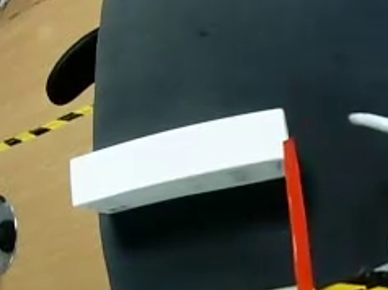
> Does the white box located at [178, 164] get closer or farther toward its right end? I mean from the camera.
closer
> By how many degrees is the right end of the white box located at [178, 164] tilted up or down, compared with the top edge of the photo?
13 deg up
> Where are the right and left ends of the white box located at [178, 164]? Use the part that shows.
[289, 144] and [71, 192]
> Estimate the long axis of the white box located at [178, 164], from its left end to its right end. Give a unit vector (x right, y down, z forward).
(0.97, -0.19, -0.16)
